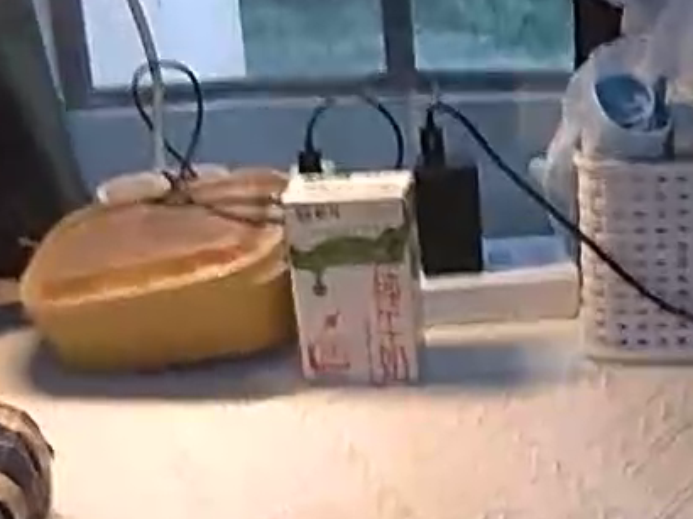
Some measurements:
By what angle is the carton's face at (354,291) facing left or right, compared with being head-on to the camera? left by 10 degrees
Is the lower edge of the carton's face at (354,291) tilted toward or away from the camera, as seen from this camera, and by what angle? away from the camera by 21 degrees
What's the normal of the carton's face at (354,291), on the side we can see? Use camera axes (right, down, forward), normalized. [-0.18, 0.33, -0.93]
